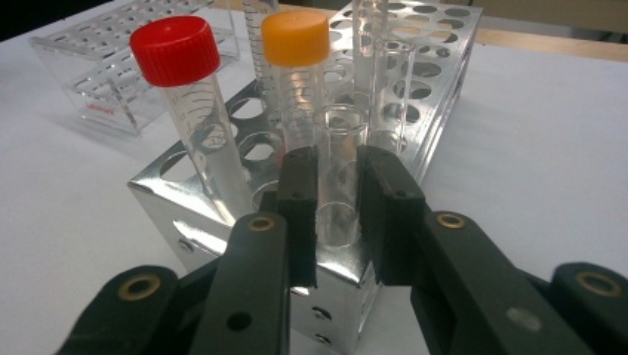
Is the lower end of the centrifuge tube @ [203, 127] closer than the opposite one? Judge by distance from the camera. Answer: No
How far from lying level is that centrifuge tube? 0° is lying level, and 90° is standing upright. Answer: 87 degrees
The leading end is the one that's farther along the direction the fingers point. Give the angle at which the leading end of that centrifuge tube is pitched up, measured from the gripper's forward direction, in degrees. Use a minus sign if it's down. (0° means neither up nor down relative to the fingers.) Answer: -59
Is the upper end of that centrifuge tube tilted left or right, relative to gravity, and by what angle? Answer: 2 degrees left
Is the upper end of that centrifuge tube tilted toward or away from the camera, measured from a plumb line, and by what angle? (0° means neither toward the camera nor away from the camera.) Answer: 3 degrees toward the camera
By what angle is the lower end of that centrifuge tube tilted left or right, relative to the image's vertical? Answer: 22 degrees right
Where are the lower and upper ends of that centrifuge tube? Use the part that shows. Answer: [241, 219] and [159, 20]
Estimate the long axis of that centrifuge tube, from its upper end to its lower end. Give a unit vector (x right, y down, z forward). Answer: x=0.06, y=0.66, z=0.75
